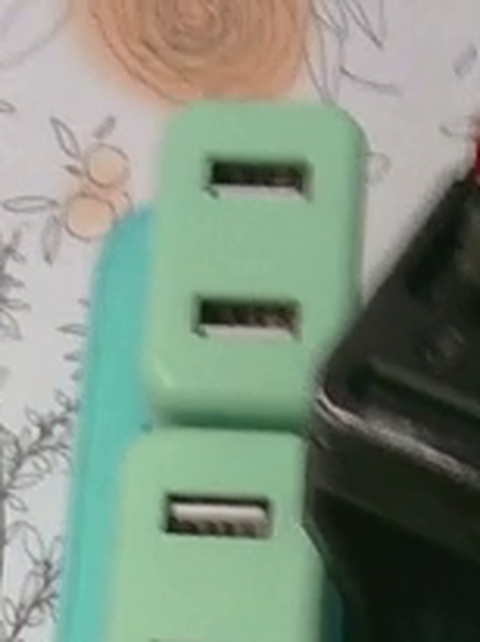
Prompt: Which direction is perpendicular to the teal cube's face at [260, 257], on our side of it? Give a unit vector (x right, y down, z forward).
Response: x=-0.04, y=-0.48, z=-0.88

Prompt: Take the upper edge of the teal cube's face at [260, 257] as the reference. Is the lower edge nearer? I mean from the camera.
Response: yes

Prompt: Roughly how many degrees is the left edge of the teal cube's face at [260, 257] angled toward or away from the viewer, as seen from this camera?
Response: 2° away

